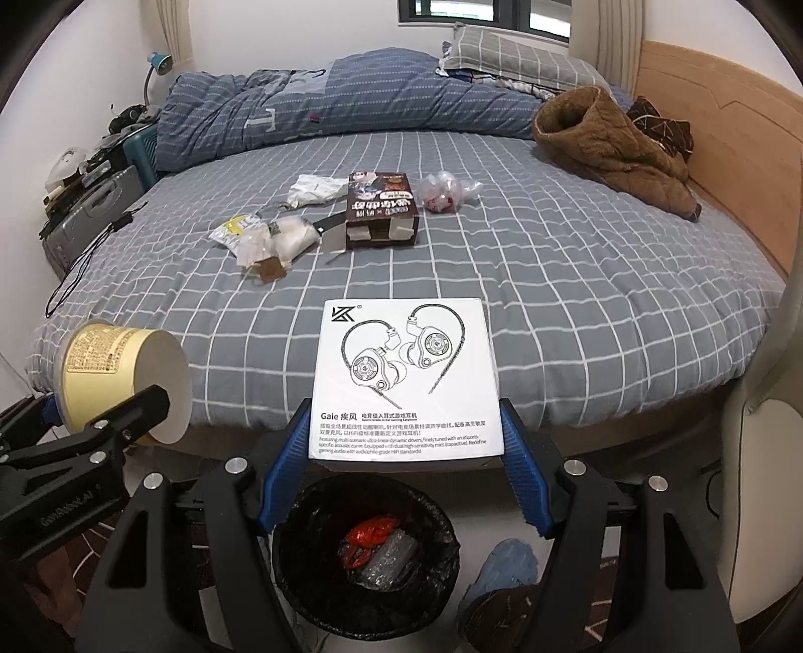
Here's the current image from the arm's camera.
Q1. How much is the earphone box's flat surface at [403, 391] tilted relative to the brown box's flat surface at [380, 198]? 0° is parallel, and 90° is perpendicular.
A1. 5°

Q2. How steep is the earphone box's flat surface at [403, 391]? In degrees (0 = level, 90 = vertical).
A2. 10°

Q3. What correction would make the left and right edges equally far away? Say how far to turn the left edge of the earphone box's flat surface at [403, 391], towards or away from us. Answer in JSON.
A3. {"turn": "away", "degrees": 1}

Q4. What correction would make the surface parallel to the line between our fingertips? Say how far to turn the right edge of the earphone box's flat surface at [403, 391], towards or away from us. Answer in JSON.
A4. {"turn": "towards", "degrees": 1}

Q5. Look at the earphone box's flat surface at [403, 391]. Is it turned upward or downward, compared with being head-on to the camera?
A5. up

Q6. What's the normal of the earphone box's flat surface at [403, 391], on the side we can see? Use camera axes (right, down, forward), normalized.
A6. [0.01, -0.54, -0.84]

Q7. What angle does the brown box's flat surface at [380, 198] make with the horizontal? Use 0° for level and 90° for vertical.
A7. 5°

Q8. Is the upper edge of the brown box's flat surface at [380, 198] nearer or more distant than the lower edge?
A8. more distant

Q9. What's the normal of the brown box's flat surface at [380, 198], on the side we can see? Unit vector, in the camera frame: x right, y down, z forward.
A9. [0.01, -0.62, -0.79]

